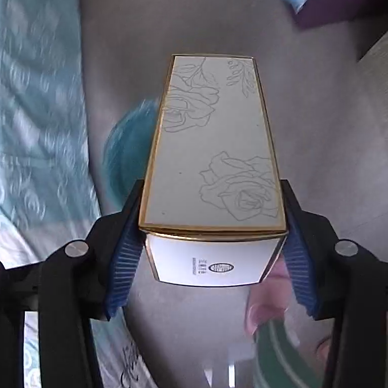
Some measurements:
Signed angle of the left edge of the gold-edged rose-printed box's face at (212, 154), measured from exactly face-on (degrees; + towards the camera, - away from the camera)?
4

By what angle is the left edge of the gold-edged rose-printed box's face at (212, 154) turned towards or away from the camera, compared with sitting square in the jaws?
Towards the camera by 3 degrees

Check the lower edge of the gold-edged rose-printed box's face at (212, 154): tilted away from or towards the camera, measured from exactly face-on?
Towards the camera

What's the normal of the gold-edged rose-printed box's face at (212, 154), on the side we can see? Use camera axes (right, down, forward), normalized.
[0.01, -0.55, -0.83]

